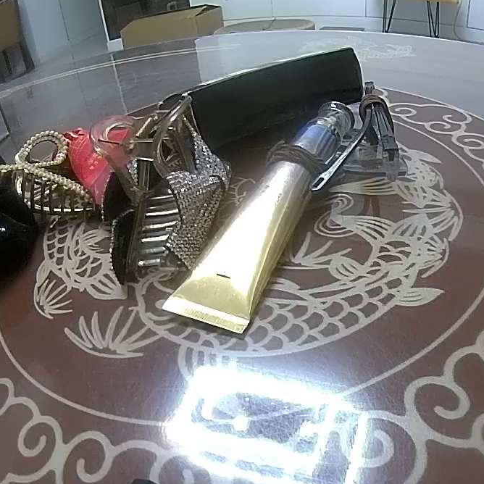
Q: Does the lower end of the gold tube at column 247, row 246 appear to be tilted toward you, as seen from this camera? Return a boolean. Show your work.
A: Ends: lower column 199, row 330; upper column 300, row 165
Axis, upper to lower (right, down, forward): [-0.45, 0.72, -0.53]
Result: True
